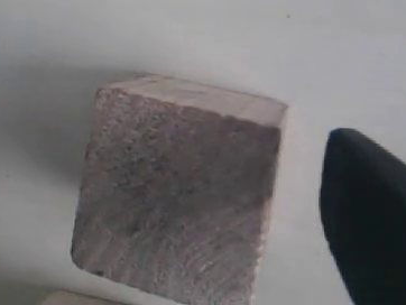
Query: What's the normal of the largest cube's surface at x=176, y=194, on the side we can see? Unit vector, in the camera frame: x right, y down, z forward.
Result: x=-0.20, y=0.21, z=-0.96
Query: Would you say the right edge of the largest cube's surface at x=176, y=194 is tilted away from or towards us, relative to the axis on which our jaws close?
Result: Towards.
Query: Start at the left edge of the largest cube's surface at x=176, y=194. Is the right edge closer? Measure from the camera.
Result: Yes.
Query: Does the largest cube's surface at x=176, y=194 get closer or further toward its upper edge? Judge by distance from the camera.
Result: Closer.
